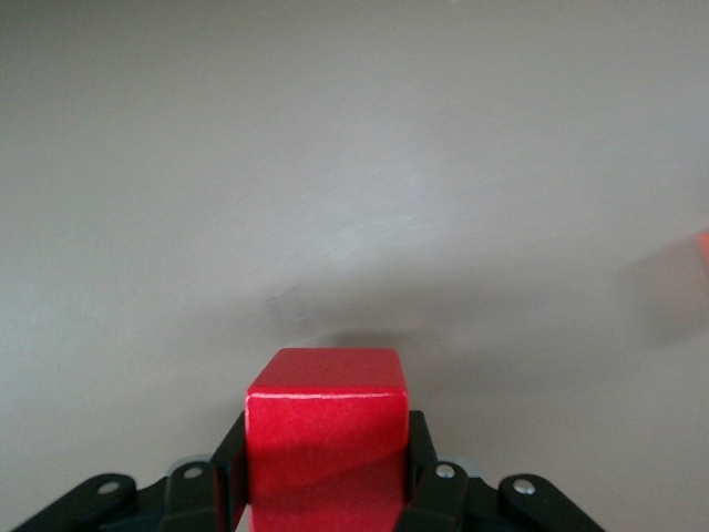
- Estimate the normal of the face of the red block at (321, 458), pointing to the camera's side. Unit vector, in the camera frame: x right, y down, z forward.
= x=-0.02, y=0.06, z=-1.00
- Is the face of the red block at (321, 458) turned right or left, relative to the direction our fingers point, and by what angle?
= 1 degree left.
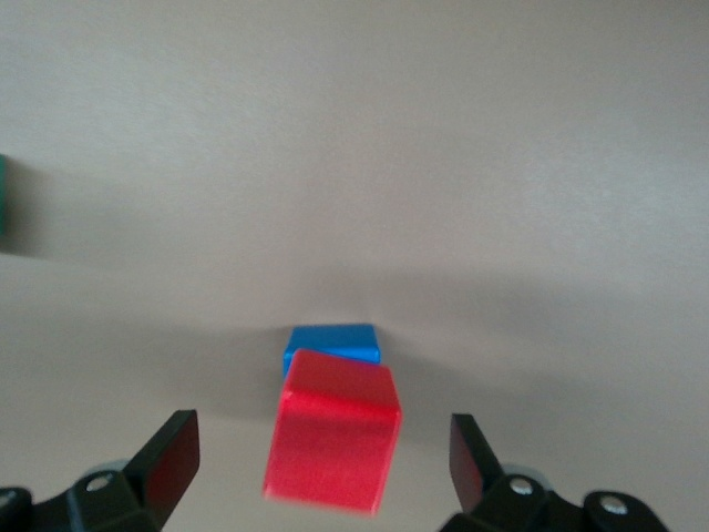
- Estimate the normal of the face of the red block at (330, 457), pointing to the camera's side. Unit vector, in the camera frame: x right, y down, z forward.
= x=0.03, y=0.16, z=-0.99
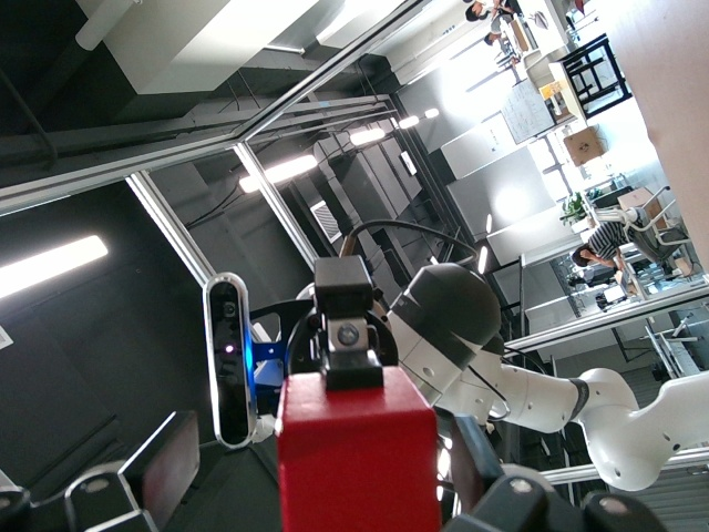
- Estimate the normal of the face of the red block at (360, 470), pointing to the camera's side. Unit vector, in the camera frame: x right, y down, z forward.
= x=0.08, y=-0.08, z=-0.99
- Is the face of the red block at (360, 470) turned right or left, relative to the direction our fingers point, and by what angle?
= 4 degrees right.
